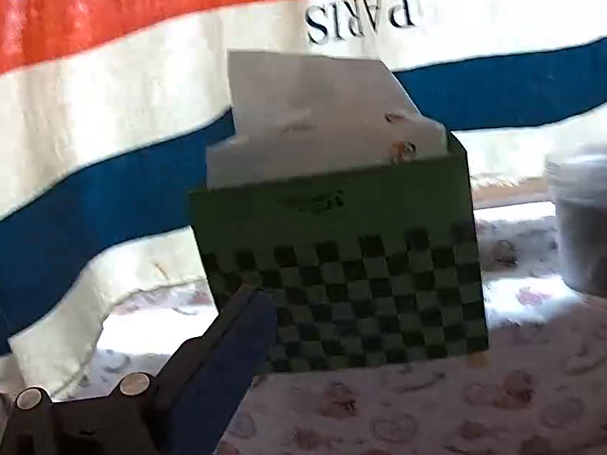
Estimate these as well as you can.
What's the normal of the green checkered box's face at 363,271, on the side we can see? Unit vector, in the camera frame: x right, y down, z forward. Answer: (-0.21, 0.33, -0.92)
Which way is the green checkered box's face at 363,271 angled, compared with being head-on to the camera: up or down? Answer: Down
